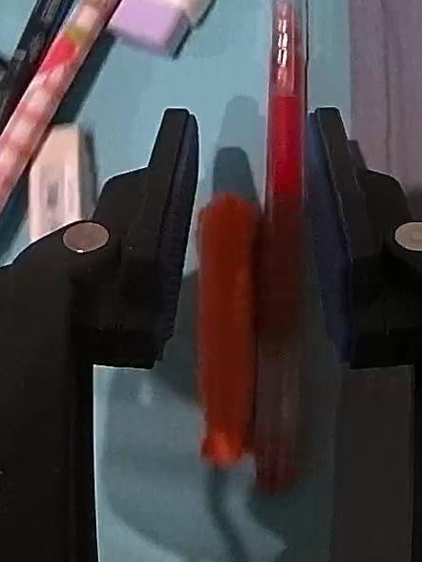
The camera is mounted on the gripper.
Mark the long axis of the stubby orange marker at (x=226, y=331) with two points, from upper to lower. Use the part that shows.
(x=229, y=192) and (x=225, y=467)
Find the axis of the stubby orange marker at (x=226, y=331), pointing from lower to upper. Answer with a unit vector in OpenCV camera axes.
[0.03, -1.00, 0.07]
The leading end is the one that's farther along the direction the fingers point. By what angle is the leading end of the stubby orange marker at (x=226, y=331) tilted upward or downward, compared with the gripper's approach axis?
up by 41 deg
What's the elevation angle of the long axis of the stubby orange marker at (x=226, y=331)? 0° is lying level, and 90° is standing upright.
1 deg
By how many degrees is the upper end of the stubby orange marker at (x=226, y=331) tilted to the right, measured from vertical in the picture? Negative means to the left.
1
